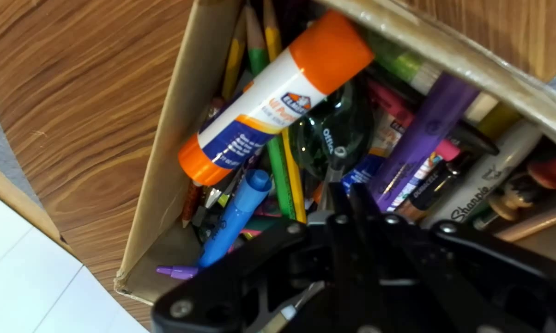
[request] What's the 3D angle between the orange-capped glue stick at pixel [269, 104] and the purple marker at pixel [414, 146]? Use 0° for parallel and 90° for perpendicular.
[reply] 29 degrees
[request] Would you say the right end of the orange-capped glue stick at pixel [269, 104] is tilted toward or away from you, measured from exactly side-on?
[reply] toward
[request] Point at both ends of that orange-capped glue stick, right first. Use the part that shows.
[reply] [356, 29] and [187, 174]
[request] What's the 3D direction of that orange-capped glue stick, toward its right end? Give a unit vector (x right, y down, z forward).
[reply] [0.72, -0.54, -0.44]
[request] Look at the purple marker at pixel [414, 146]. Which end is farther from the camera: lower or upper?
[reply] lower
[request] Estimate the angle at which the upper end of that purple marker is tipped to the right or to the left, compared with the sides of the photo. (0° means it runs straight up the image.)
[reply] right by 36 degrees
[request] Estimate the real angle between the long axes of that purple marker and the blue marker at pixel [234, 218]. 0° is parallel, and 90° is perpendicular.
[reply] 9 degrees
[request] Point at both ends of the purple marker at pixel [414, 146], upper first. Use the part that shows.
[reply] [462, 80] and [372, 205]
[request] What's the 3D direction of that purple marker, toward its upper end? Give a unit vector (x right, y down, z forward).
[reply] [0.29, -0.72, -0.63]
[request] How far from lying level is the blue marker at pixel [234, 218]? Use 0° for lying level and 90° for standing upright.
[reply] 1 degree
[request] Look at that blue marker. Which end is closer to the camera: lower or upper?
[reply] upper
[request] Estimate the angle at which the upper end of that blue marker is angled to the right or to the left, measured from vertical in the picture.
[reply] right by 33 degrees
